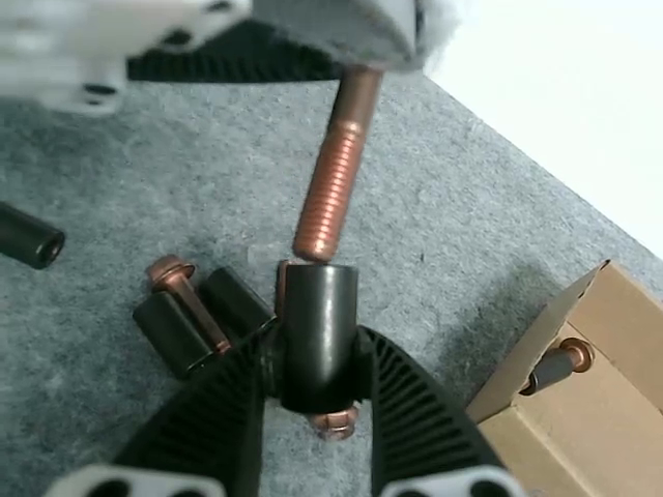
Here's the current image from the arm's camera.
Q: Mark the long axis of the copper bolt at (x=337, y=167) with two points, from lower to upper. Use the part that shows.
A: (x=310, y=260) and (x=366, y=67)
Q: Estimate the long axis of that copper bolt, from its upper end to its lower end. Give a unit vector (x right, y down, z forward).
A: [-0.28, 0.96, -0.03]
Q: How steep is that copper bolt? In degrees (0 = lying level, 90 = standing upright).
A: 41°.
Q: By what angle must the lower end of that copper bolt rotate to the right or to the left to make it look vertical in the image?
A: Turn it 16° to the right.
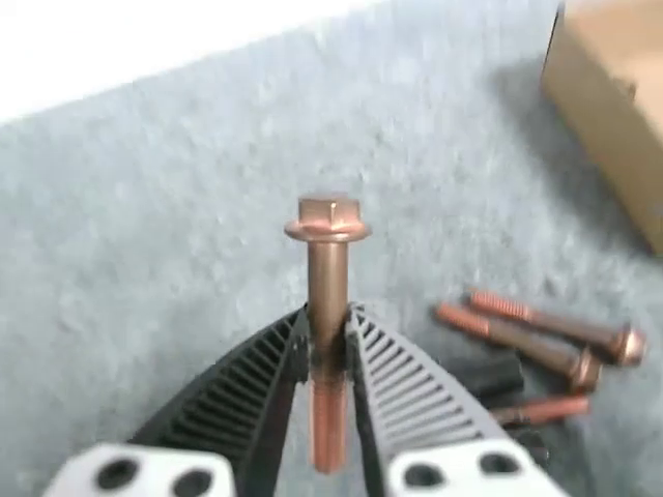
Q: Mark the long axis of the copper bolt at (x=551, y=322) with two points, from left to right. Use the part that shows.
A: (x=470, y=296) and (x=644, y=353)
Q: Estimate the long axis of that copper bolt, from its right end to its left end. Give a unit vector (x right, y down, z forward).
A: [-0.87, -0.28, 0.40]
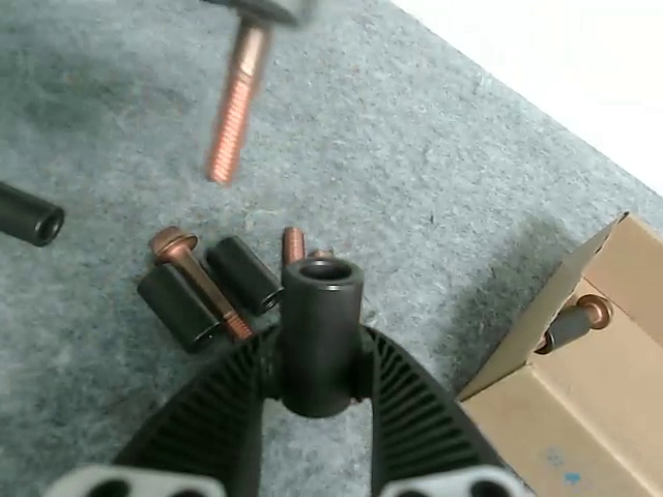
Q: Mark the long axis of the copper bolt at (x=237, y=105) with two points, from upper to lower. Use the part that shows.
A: (x=258, y=22) and (x=217, y=182)
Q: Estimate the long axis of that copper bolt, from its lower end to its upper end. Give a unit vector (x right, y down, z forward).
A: [0.28, -0.95, -0.13]
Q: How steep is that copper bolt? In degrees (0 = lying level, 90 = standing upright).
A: 47°.
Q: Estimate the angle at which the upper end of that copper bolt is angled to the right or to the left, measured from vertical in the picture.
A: 14° to the right.
